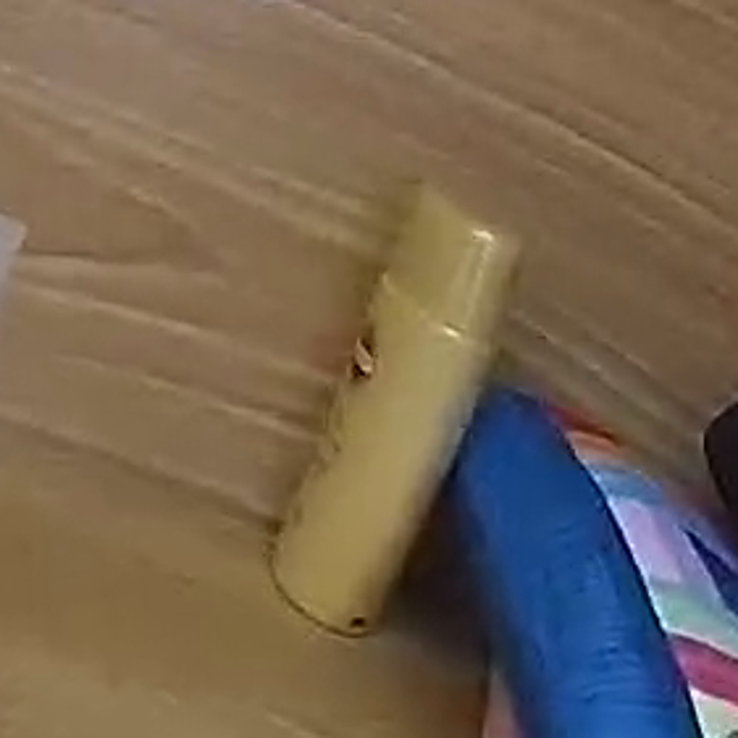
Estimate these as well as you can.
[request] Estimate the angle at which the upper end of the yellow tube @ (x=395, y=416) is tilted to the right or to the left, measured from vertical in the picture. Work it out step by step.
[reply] Ends: upper (x=472, y=207); lower (x=308, y=623)
Result: right by 21 deg
